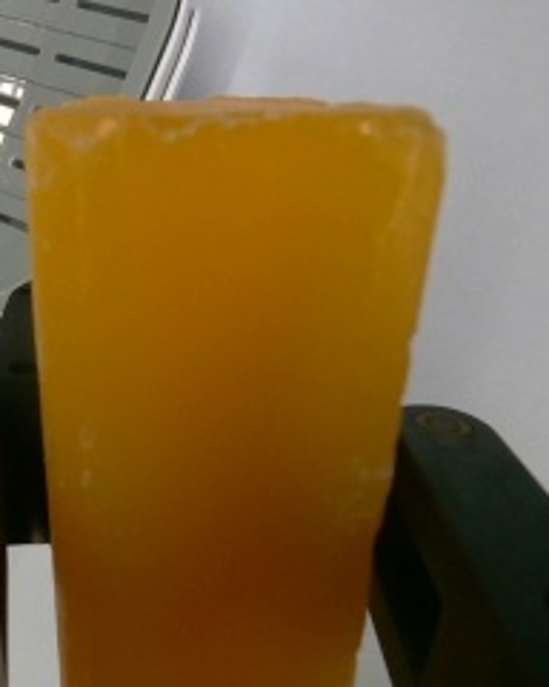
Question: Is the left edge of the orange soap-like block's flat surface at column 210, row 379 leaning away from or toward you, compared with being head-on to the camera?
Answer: Toward.

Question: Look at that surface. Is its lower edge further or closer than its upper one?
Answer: Further.

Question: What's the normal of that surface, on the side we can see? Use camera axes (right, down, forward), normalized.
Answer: [0.24, 0.29, -0.93]

